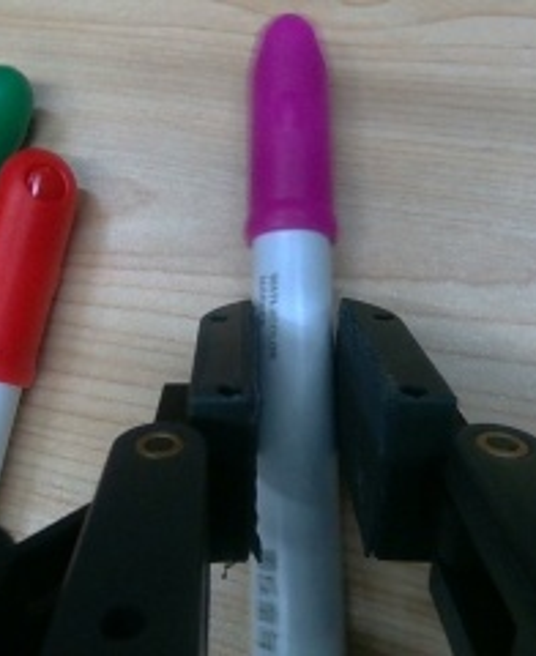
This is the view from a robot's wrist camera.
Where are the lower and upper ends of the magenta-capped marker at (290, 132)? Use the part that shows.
(287, 239) and (292, 14)

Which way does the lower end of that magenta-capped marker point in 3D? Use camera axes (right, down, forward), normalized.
[-0.03, 0.97, -0.24]

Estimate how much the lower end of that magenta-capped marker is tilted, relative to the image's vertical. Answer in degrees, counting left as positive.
1

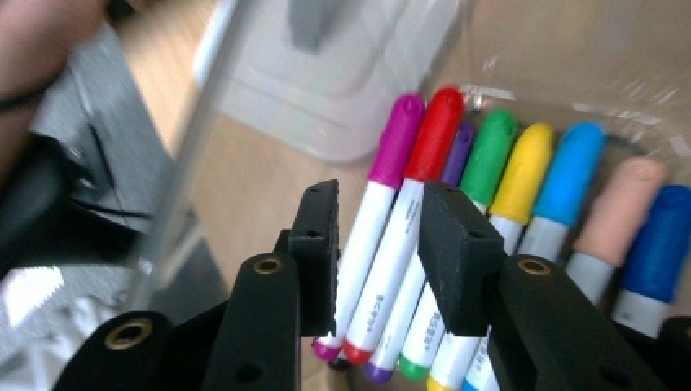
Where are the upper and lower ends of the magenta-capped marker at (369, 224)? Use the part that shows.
(410, 93) and (327, 360)

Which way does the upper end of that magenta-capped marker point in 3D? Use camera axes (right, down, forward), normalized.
[0.29, -0.96, -0.02]

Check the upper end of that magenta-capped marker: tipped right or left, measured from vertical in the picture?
Right.

